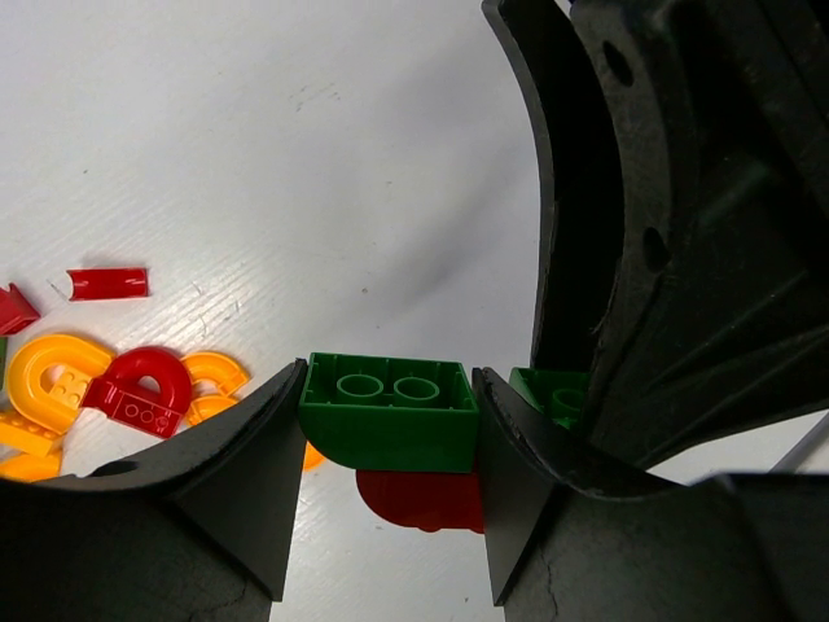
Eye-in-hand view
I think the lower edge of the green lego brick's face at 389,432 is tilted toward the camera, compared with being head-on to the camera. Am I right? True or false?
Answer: false
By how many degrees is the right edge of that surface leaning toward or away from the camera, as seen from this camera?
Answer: away from the camera by 3 degrees
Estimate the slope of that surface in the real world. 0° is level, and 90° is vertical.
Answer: 19 degrees
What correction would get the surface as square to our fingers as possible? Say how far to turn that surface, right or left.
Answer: turn it left by 6 degrees
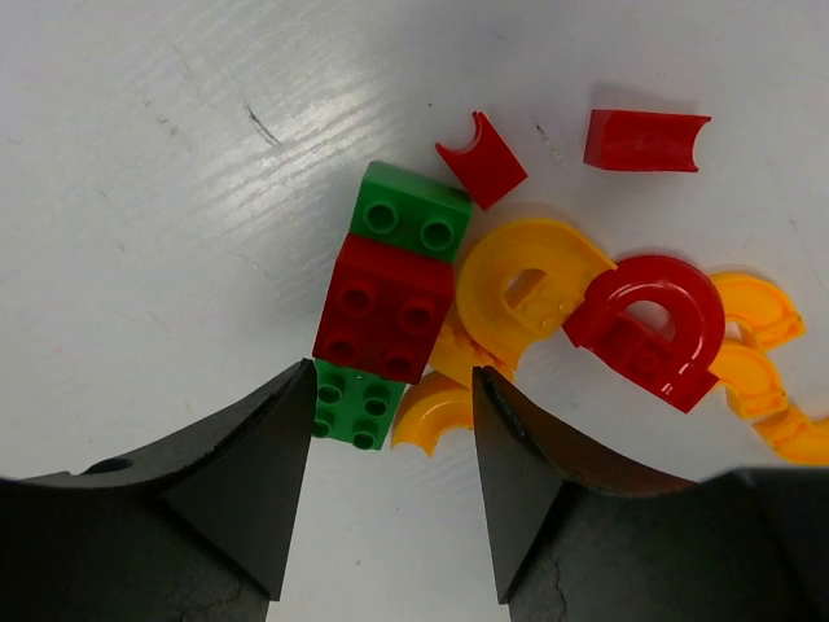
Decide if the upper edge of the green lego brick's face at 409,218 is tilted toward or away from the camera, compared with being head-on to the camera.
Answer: toward the camera
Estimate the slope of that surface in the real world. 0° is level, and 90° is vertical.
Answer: 8 degrees
